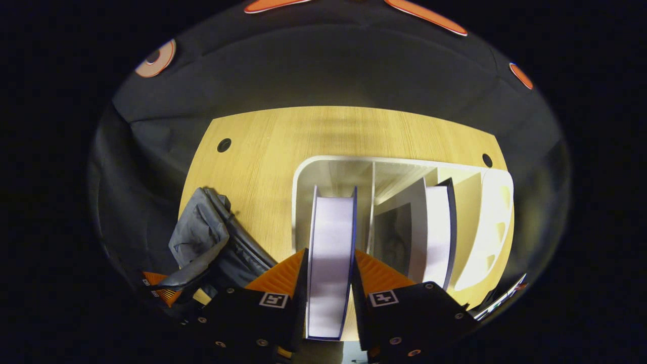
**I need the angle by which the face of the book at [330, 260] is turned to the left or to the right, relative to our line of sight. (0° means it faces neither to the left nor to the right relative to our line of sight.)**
0°.

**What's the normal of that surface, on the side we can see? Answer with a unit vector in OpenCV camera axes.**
(-0.04, -0.44, -0.90)

